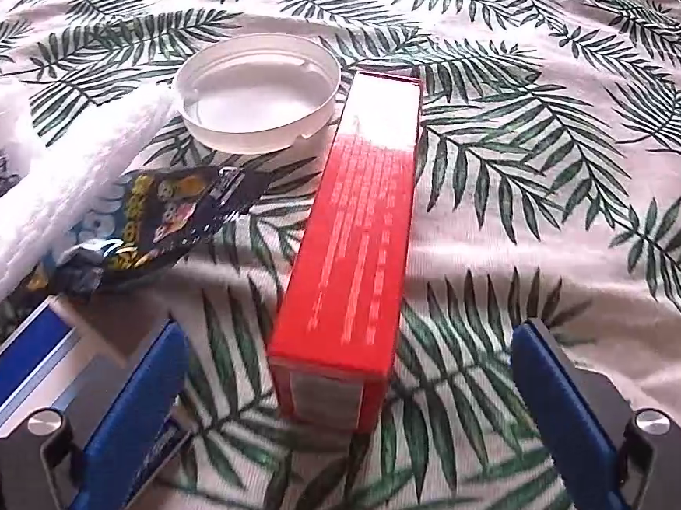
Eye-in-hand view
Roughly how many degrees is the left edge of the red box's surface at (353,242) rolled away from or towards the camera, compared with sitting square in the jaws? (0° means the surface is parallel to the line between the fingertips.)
Towards by 1°.
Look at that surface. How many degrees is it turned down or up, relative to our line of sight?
Up by 41°.
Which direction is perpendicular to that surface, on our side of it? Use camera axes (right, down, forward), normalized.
(0.01, -0.63, -0.78)
